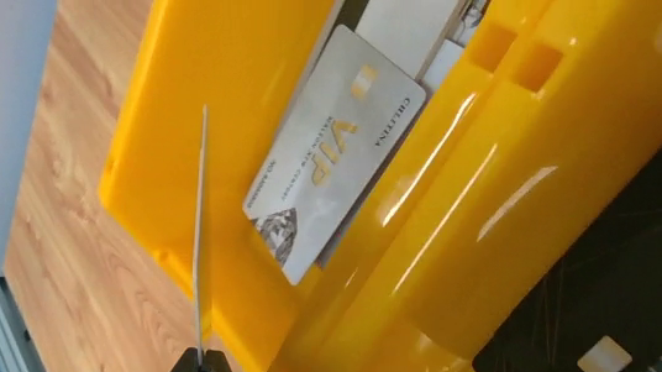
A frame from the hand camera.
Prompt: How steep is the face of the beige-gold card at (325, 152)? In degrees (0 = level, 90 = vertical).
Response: 1 degree

